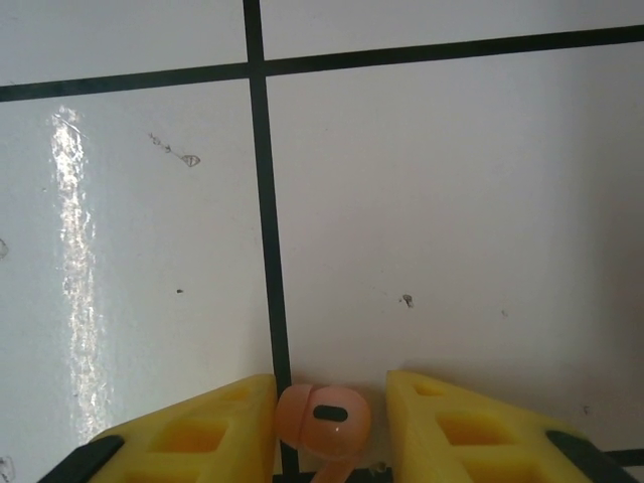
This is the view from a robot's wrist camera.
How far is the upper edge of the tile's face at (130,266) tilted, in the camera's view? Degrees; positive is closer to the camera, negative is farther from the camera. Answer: 4
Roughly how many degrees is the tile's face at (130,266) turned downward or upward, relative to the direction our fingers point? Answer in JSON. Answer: {"direction": "up", "degrees": 26}
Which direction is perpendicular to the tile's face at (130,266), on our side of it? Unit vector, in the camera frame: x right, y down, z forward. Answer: [-0.03, 0.00, -1.00]
